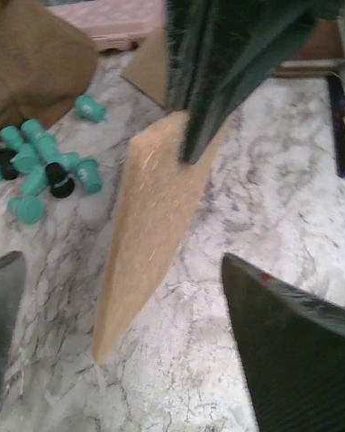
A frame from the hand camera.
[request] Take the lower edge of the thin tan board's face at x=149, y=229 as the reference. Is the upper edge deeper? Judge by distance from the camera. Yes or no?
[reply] no
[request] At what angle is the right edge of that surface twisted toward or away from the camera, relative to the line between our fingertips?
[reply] away by 55 degrees
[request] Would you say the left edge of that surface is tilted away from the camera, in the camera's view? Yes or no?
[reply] no
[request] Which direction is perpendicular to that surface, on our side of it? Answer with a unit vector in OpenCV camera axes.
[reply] x=0.86, y=0.45, z=-0.26
